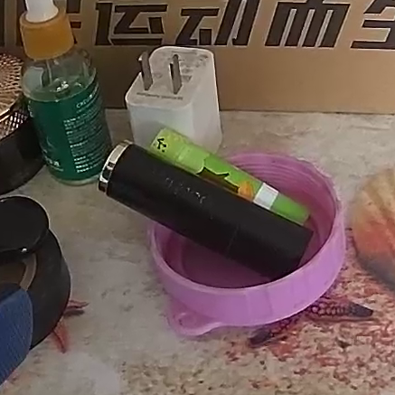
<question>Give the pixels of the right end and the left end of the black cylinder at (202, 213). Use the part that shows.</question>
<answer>(299, 263) and (105, 162)</answer>
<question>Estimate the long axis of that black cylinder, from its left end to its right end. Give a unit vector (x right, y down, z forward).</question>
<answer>[0.88, 0.46, -0.13]</answer>
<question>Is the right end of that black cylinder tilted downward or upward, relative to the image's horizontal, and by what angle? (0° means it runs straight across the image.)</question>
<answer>Down by 27 degrees</answer>
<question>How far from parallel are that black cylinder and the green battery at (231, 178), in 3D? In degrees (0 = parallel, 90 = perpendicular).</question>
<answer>1 degree</answer>
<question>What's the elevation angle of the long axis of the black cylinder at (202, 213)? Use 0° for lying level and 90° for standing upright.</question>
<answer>18 degrees</answer>
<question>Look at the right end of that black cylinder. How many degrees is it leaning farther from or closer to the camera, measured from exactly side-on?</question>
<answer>Closer by 7 degrees</answer>
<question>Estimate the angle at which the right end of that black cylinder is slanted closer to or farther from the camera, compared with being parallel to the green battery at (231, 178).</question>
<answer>Closer by 1 degree</answer>
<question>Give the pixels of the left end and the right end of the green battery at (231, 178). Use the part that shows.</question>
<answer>(154, 137) and (308, 218)</answer>
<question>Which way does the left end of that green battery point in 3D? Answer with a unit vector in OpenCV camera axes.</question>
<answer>[-0.88, -0.47, 0.12]</answer>
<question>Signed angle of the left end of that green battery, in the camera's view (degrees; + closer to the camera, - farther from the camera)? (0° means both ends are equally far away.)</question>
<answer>-5</answer>
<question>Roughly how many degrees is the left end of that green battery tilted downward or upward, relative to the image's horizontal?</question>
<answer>Up by 28 degrees</answer>
